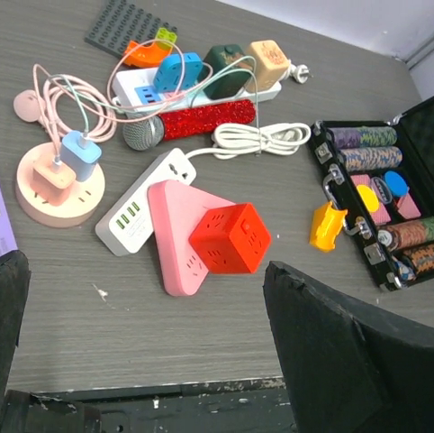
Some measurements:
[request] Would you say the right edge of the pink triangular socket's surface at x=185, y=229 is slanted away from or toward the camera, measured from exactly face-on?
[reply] away
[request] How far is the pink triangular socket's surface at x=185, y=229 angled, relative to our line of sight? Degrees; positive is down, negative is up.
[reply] -10
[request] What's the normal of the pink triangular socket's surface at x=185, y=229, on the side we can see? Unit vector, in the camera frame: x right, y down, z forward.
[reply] [0.72, -0.15, -0.68]
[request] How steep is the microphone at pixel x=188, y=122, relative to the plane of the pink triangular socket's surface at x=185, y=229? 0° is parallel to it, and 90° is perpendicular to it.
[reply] 5°
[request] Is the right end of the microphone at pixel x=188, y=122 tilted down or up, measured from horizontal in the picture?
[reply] up
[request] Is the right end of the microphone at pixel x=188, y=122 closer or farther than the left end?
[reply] farther
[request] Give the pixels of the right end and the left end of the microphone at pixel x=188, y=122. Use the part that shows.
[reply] x=255, y=106 and x=124, y=138
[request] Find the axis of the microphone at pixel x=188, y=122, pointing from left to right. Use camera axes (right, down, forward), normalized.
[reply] [0.67, -0.31, 0.67]
